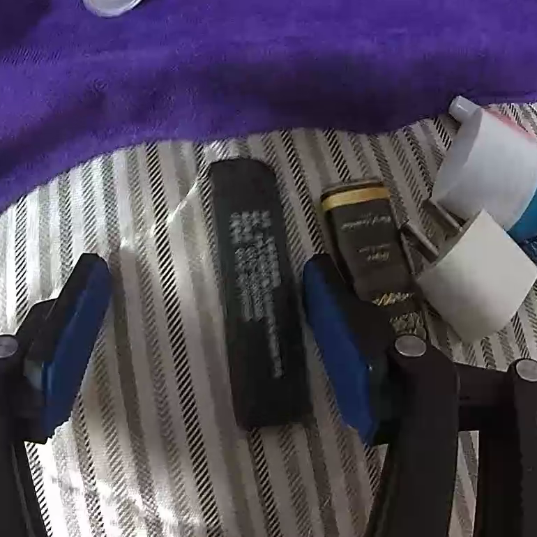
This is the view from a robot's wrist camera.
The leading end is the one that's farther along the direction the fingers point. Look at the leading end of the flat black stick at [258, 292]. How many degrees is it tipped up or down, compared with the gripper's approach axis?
47° up
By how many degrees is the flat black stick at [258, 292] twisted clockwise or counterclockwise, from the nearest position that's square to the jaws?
7° counterclockwise
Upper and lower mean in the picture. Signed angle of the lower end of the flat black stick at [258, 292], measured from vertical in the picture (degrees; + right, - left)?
7
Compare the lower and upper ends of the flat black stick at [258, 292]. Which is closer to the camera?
the lower end
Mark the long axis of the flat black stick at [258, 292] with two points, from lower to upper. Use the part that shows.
[274, 428] and [239, 156]
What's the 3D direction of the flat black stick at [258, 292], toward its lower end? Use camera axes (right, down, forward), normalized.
[0.14, 0.97, -0.19]
